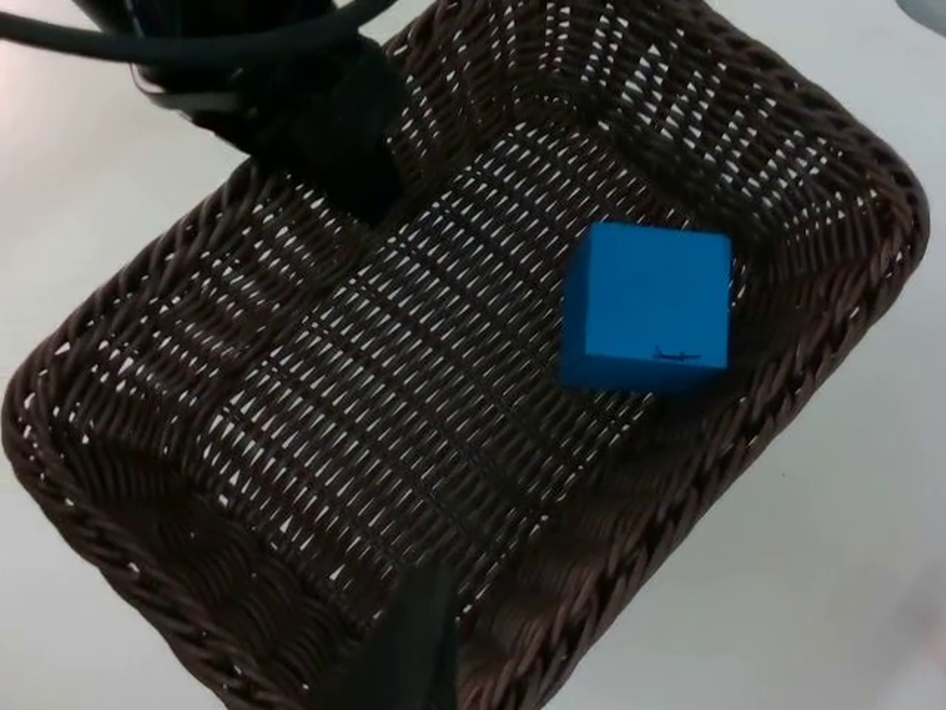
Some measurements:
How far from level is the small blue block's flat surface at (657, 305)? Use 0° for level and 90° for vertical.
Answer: 9°
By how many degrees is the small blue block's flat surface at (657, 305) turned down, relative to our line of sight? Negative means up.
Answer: -22
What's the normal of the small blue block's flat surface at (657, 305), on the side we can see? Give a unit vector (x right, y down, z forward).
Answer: [-0.04, -0.33, -0.94]
